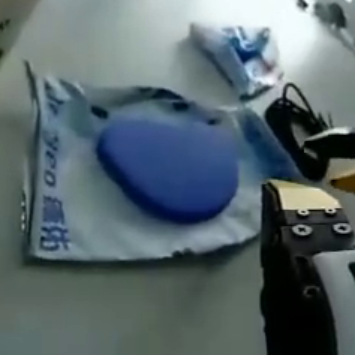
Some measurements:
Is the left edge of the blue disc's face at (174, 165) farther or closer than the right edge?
closer
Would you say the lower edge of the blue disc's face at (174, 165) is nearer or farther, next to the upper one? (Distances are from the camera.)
nearer
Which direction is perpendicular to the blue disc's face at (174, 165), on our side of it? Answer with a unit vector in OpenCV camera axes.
[0.55, -0.49, -0.68]
